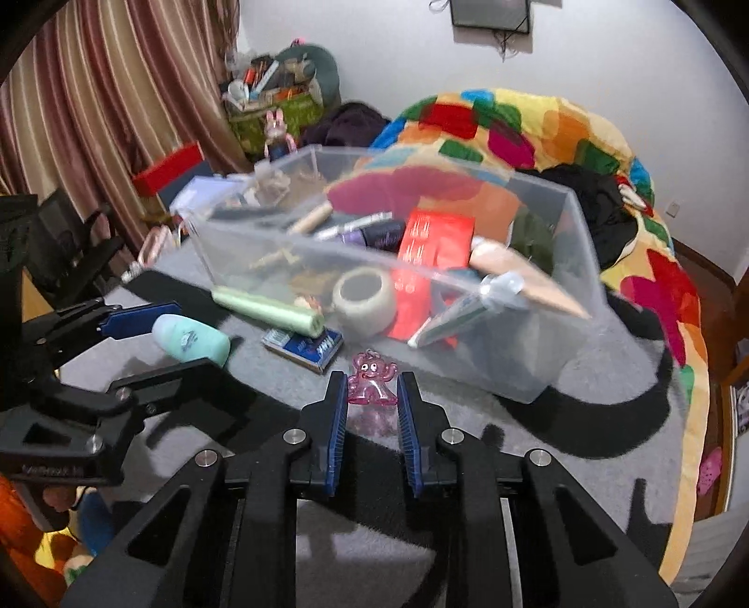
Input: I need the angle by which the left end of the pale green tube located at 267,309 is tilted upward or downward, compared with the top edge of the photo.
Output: 19° upward
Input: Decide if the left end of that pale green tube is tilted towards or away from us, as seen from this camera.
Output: away from us
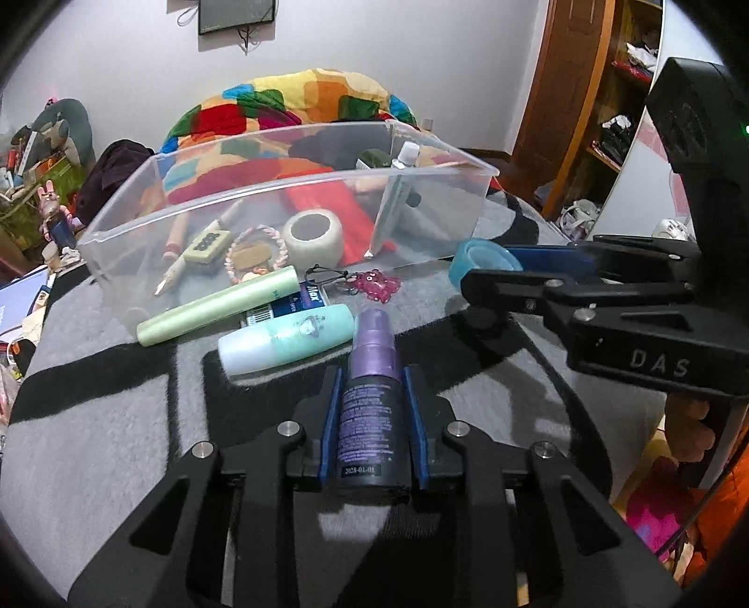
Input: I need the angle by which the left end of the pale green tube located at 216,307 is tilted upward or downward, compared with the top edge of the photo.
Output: 21° downward
